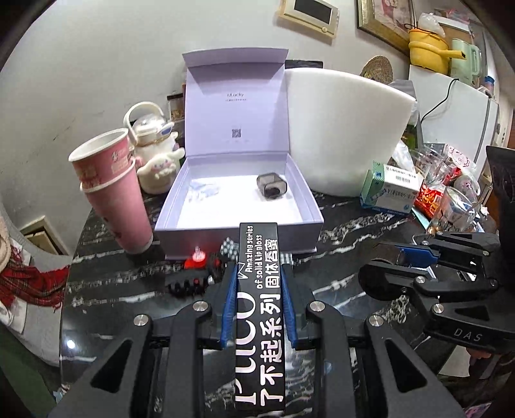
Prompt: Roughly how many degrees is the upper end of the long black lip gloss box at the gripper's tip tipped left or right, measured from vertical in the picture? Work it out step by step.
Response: Ends: upper (255, 222); lower (264, 413)
Result: 3 degrees left

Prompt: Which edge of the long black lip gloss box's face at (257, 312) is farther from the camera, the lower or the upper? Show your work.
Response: Normal (right, down, forward): x=-0.01, y=-0.66, z=-0.75
Result: upper

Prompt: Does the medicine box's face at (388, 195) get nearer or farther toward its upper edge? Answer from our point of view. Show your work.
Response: Normal (right, down, forward): x=-0.24, y=0.60, z=-0.76
Result: nearer

